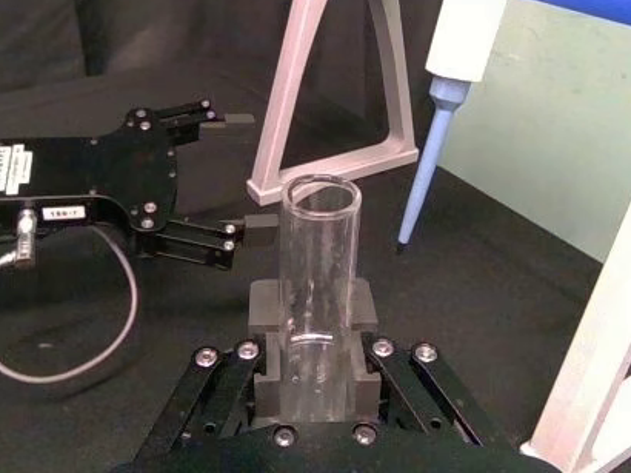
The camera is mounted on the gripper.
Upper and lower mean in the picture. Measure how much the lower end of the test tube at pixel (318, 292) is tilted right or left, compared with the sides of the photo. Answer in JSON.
{"direction": "left", "degrees": 2}
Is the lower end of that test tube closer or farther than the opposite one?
Farther.
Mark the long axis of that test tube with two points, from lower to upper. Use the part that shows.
(313, 423) and (323, 174)
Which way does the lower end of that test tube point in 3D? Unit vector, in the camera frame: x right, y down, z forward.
x=-0.04, y=0.91, z=0.40
